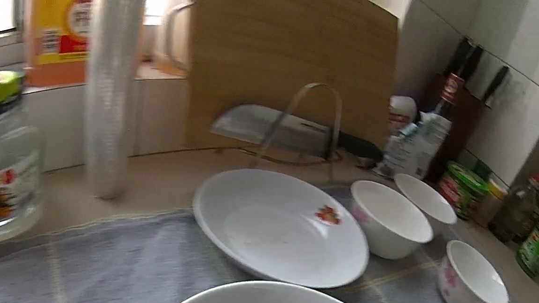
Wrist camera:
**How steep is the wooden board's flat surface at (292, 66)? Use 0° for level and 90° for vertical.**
72°

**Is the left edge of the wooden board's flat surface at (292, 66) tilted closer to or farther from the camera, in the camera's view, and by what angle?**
42° closer to the camera

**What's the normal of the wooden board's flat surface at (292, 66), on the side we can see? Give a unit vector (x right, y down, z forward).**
x=0.61, y=0.18, z=-0.77

